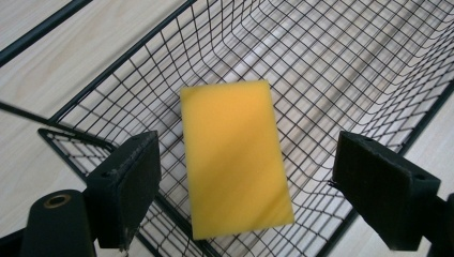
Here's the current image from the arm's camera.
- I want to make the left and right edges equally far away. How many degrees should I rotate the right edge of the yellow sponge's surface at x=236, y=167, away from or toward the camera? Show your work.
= Normal (right, down, forward): x=0.03, y=-0.22, z=-0.98
Result: Turn it toward the camera by 4 degrees
